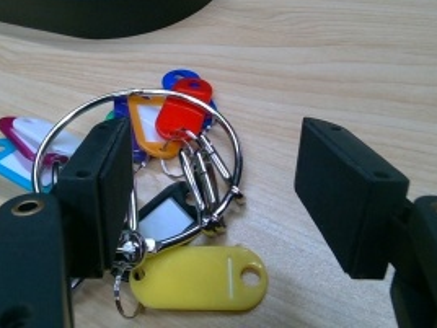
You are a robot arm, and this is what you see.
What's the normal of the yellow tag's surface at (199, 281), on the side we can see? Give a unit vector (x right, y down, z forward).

(0.03, -0.45, -0.89)

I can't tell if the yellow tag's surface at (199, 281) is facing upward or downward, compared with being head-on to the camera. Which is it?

Upward.

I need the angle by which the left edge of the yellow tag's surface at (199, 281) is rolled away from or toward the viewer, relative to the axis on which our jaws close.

3° away from the viewer.

